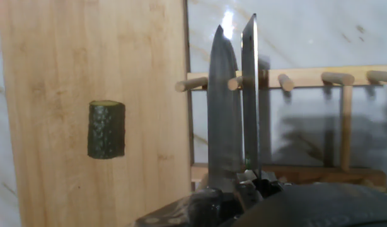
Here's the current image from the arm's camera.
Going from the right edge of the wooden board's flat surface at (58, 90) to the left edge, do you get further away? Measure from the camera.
yes
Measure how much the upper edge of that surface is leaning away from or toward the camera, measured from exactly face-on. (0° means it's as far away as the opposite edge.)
toward by 4°
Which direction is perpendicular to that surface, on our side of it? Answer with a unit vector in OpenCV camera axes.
[-0.20, 0.13, -0.97]
